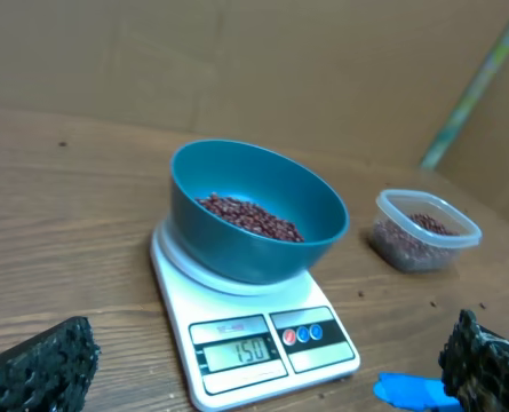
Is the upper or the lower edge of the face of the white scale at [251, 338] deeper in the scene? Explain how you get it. Normal (right, down, forward): (0.36, -0.75, -0.56)
Result: The upper edge
